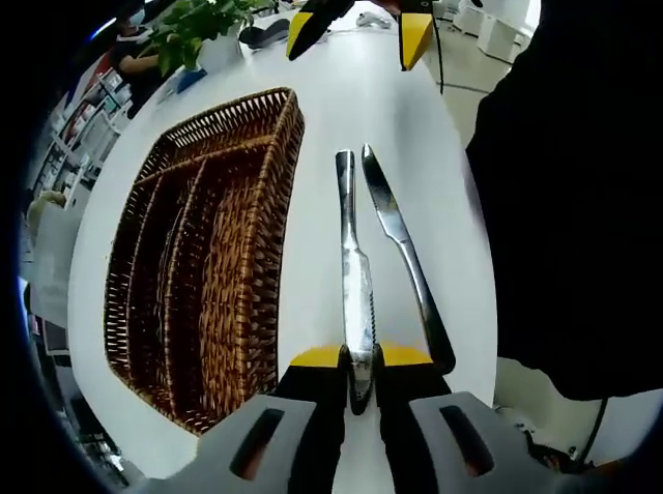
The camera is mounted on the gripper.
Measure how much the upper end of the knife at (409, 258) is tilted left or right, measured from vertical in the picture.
21 degrees left
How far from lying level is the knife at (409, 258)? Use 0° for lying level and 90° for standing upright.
0 degrees
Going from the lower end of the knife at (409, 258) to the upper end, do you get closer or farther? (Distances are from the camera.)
Farther
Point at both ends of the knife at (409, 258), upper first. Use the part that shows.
(359, 146) and (448, 373)
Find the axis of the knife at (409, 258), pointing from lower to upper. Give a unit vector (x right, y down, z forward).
(-0.26, -0.90, 0.36)
